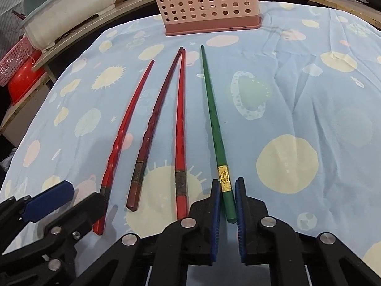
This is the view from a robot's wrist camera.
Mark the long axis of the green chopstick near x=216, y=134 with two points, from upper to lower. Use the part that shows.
x=202, y=45 and x=233, y=223
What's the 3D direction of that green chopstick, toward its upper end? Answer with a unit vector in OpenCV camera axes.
x=-0.05, y=-0.78, z=0.62
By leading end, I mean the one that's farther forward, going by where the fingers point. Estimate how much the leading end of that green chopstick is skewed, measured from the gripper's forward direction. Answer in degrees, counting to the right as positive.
-12
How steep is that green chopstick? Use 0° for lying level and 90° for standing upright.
2 degrees
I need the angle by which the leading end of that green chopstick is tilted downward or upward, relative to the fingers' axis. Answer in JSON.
{"direction": "up", "degrees": 36}
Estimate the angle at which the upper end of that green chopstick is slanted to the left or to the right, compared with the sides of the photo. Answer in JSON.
{"direction": "left", "degrees": 10}
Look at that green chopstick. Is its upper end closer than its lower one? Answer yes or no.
no
